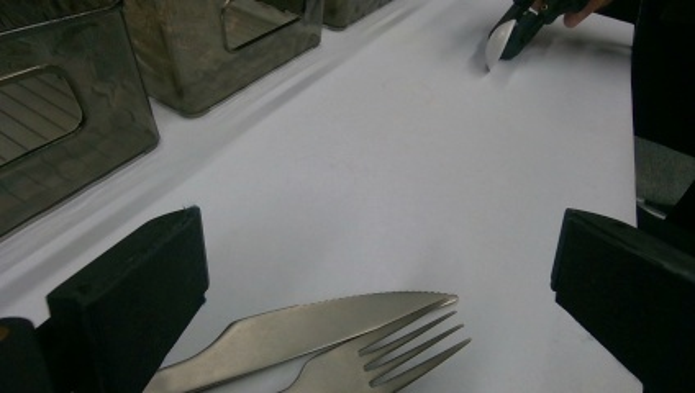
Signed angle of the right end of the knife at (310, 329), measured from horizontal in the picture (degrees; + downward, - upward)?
-17
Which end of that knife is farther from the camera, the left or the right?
Right
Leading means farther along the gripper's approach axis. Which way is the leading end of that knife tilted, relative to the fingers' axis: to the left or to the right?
Right
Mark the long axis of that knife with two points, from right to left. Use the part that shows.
(452, 285) and (143, 380)
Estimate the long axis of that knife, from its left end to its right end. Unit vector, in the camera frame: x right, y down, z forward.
[0.93, -0.19, 0.31]
